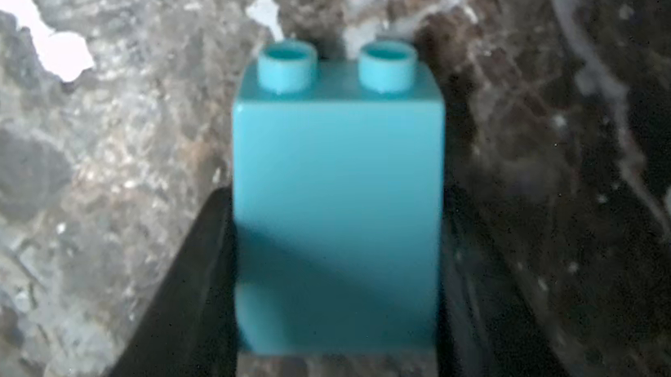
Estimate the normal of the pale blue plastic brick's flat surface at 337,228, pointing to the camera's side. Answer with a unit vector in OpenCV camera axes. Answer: [0.00, 0.52, -0.85]
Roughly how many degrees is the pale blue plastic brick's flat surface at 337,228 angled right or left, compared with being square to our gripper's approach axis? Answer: 1 deg left.
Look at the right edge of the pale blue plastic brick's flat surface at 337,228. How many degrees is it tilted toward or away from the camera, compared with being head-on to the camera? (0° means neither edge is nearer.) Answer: 0 deg.
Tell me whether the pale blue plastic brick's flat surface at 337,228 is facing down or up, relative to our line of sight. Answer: Down.
